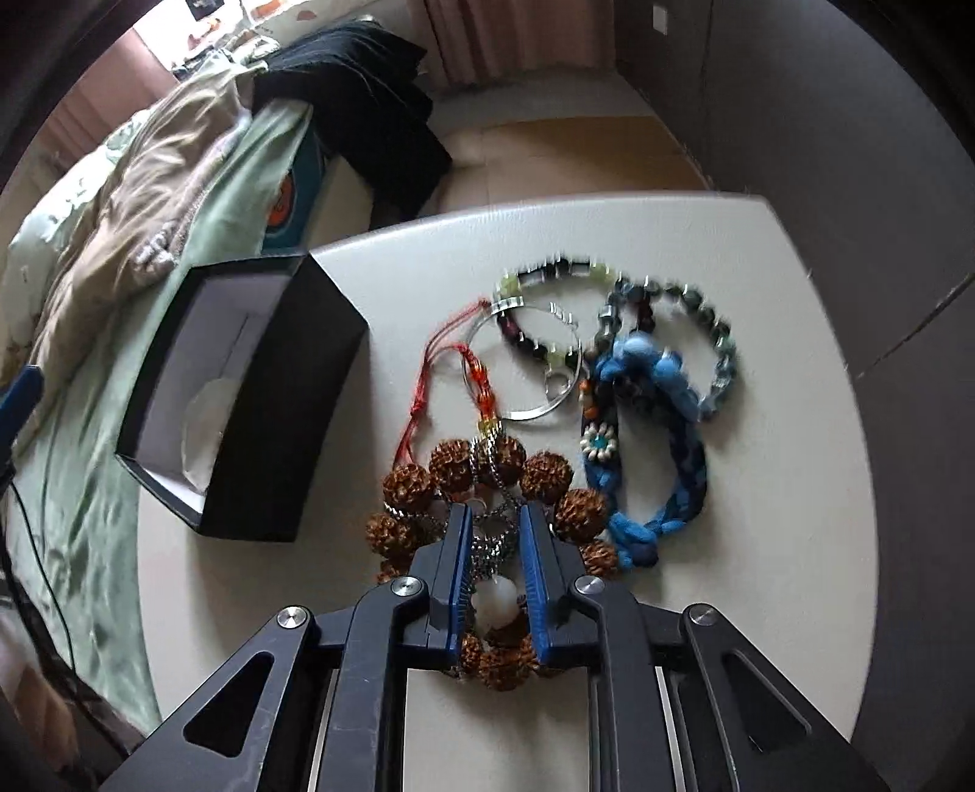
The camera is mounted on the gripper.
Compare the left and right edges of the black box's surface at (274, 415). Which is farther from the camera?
the right edge
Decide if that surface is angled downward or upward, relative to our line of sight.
downward
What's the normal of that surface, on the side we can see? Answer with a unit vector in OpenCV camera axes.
[0.95, 0.17, -0.28]
